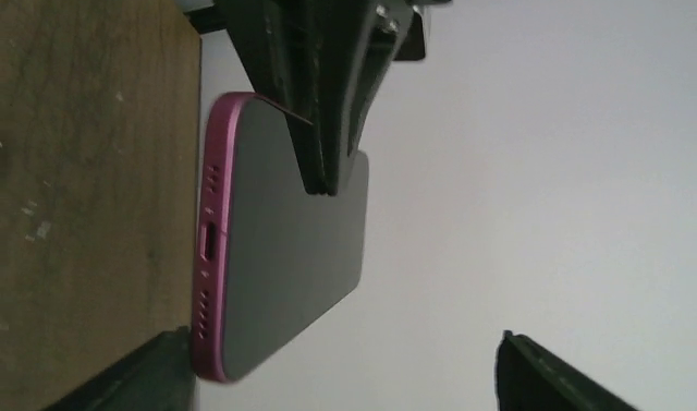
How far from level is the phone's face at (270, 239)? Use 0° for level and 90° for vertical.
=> 12 degrees
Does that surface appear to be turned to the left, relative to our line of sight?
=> nope
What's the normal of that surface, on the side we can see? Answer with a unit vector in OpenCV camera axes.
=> (0.97, 0.06, -0.22)
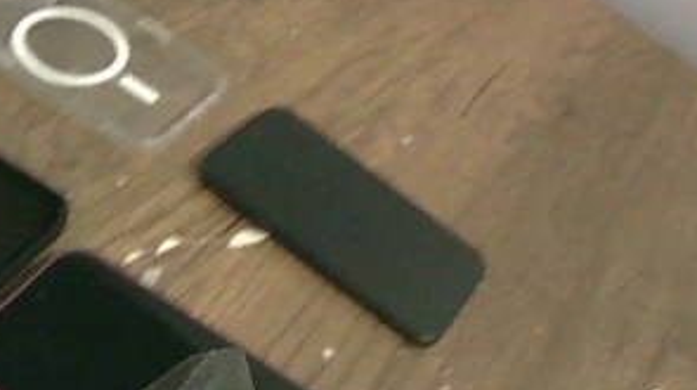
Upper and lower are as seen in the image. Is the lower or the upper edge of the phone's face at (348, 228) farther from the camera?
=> upper
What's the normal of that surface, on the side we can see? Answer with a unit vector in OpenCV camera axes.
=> (0.32, -0.60, -0.73)
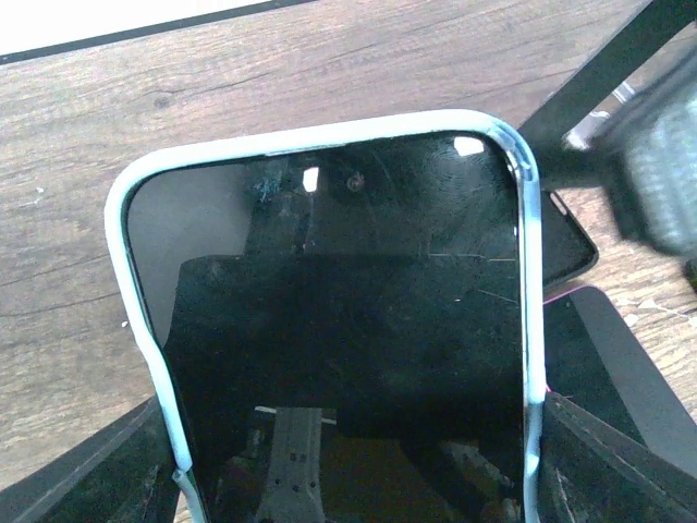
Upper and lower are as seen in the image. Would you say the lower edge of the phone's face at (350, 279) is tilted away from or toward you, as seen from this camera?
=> away
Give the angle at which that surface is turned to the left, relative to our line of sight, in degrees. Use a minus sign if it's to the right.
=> 0
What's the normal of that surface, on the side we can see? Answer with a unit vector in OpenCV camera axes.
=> (-0.01, 0.24, -0.97)
